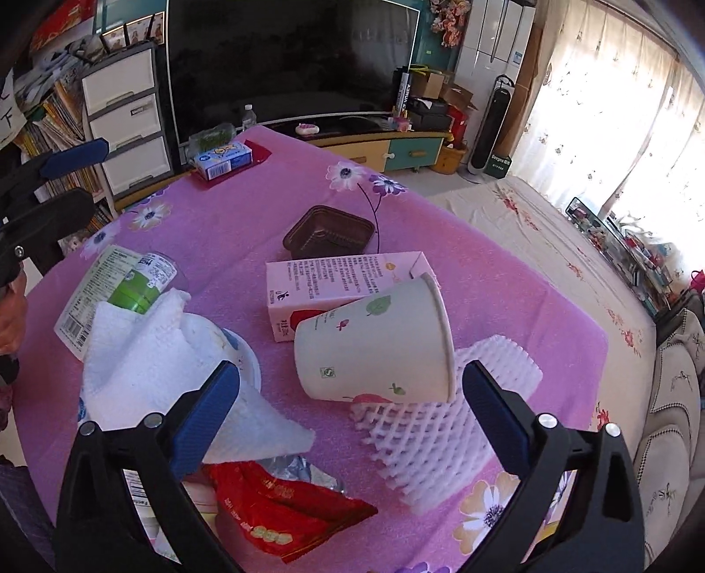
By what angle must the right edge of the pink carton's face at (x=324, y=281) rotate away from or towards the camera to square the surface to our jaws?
Turn it 7° towards the camera
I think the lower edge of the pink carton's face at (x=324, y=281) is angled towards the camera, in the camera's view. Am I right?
Yes
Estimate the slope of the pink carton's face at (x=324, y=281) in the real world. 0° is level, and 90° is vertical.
3°
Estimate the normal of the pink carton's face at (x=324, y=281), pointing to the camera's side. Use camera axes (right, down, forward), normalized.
[0.13, -0.60, -0.79]
